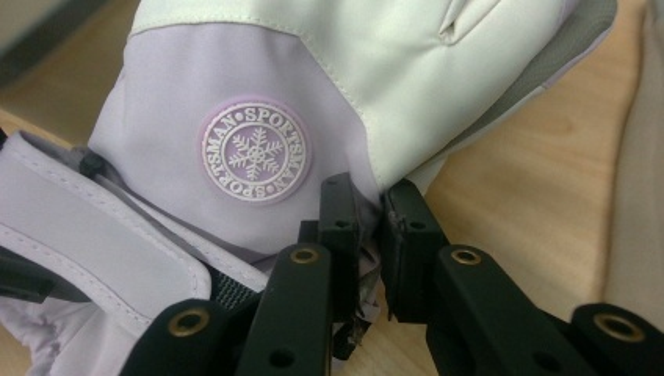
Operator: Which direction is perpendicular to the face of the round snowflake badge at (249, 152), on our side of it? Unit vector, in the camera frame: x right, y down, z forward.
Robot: (0.11, 0.31, -0.94)
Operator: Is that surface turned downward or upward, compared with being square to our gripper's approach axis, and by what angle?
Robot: 0 degrees
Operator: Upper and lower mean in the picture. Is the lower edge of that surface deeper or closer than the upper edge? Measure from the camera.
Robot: Deeper
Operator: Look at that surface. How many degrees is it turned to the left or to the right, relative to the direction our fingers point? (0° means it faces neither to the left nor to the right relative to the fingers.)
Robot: To the right by 6 degrees
